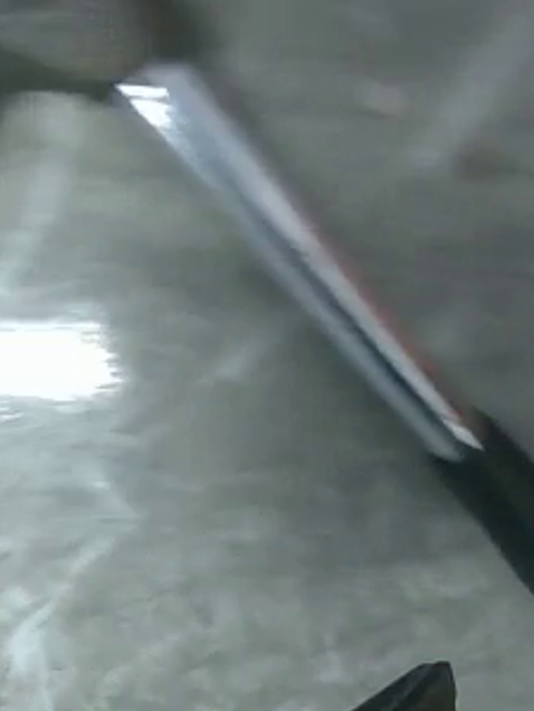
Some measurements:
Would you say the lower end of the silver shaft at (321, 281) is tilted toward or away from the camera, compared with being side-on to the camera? away
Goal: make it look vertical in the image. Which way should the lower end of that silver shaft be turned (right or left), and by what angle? turn it 38 deg left
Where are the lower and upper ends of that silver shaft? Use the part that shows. (463, 460) and (148, 64)
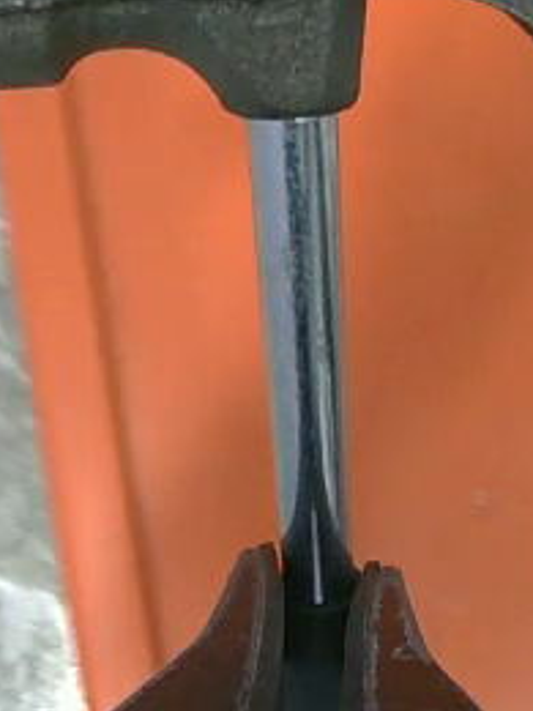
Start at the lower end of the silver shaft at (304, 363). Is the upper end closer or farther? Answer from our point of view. closer
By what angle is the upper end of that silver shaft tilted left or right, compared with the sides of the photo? 4 deg left
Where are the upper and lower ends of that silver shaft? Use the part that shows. (288, 118) and (321, 599)
